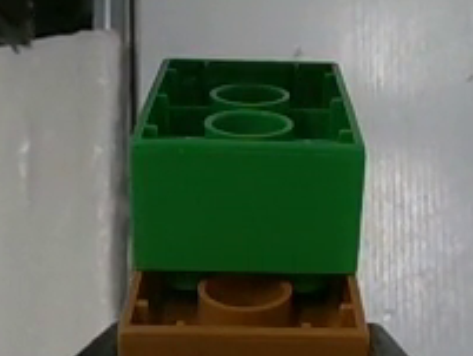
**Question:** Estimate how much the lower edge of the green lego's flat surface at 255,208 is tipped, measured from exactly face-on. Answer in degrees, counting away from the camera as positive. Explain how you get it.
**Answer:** Normal (right, down, forward): (-0.02, 0.32, -0.95)
Result: 21

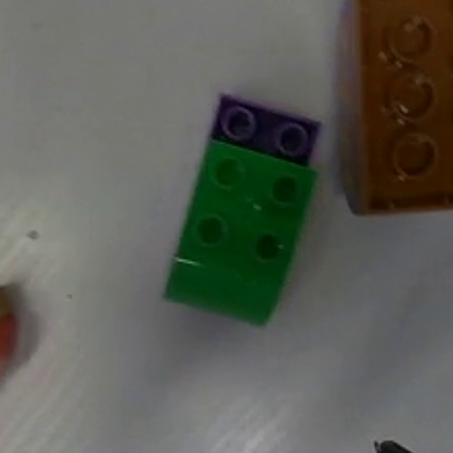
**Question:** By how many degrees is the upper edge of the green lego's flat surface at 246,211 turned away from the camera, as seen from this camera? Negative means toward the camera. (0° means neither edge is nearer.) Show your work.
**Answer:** Normal (right, down, forward): (0.06, 0.00, -1.00)
Result: 1

